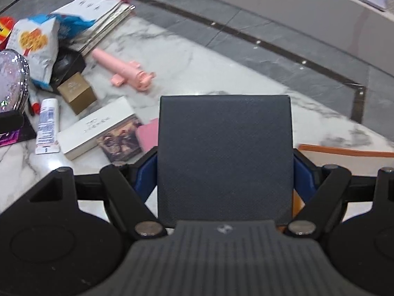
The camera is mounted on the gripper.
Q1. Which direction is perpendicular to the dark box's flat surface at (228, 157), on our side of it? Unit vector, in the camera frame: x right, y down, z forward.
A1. [-0.13, -0.03, -0.99]

